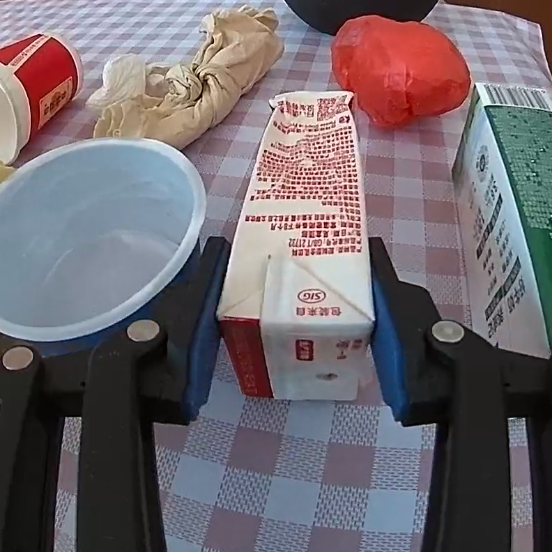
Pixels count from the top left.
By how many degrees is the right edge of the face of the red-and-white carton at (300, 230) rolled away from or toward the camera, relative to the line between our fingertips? 4 deg toward the camera
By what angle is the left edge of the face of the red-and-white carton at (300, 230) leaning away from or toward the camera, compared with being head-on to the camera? 4 deg away from the camera
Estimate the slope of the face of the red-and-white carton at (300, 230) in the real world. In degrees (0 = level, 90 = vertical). 4 deg
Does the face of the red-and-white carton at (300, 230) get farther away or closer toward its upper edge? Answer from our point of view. Farther away
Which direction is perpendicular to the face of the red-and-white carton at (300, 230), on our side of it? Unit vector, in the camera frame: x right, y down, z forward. x=-0.08, y=-0.61, z=-0.79
